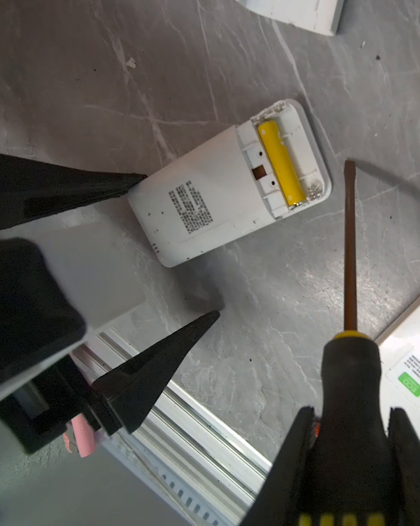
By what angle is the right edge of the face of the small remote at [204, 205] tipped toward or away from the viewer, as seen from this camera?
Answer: 40 degrees toward
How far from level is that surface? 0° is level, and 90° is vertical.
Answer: 3 degrees
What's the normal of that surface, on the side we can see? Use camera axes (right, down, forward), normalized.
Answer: [-0.62, 0.29, -0.73]
